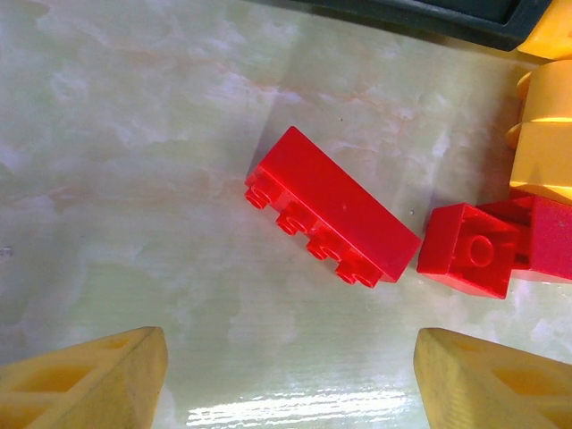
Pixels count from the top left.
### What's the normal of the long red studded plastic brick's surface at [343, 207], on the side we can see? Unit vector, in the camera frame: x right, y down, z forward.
(0.29, -0.12, -0.95)

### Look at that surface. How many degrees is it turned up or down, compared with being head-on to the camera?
9 deg up

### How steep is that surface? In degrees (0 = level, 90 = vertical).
1 deg

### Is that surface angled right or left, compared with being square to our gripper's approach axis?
right

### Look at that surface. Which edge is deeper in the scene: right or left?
the right edge

